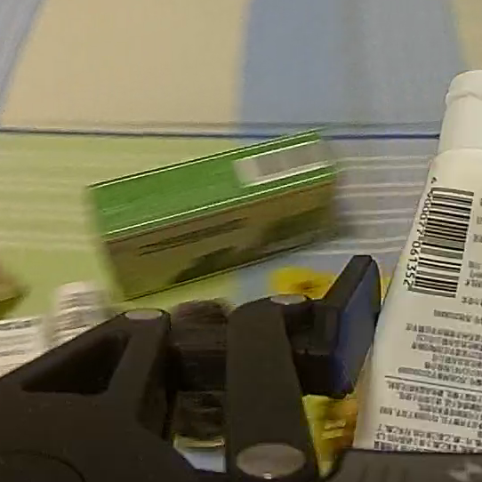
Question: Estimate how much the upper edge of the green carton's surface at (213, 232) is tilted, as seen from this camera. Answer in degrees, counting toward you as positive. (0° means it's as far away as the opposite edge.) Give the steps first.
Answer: Normal (right, down, forward): [0.32, 0.78, -0.54]
Result: 54

